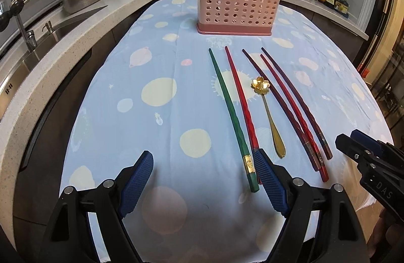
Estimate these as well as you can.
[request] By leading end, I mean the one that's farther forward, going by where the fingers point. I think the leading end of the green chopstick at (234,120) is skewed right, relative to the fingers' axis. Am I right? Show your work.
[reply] Ends: upper (209,48); lower (256,192)
Axis, lower to upper (right, down, forward): (-0.16, -0.87, 0.47)
Fingers: (-0.01, -0.40, 0.92)
Result: no
